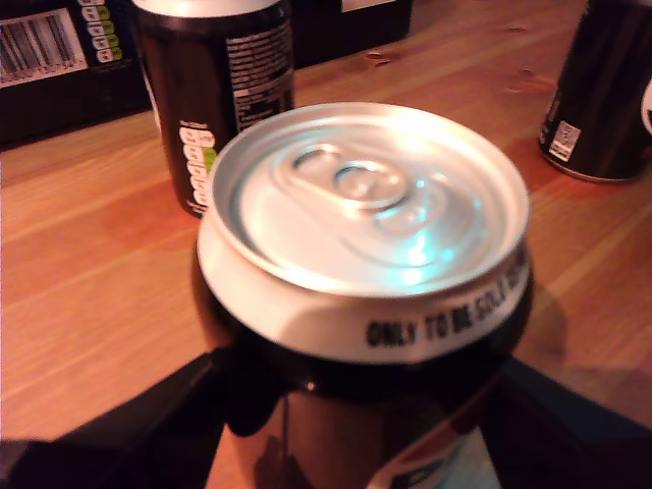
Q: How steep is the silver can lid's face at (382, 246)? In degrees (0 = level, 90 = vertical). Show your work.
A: Normal (right, down, forward): [0.02, -0.74, -0.68]
Up: [0.01, -0.73, -0.68]
Result: 1°
